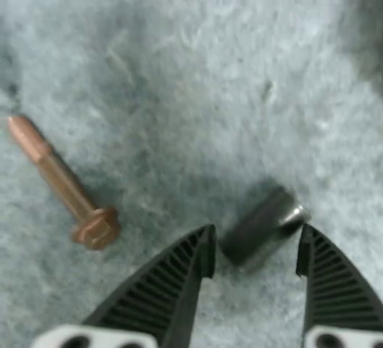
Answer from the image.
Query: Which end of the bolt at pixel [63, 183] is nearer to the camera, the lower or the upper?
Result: Lower
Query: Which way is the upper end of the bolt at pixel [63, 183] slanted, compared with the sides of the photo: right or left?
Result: Left
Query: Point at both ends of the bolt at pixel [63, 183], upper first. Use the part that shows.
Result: [13, 114] and [109, 244]
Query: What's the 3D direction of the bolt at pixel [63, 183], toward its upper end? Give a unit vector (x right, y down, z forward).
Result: x=-0.62, y=-0.70, z=0.35
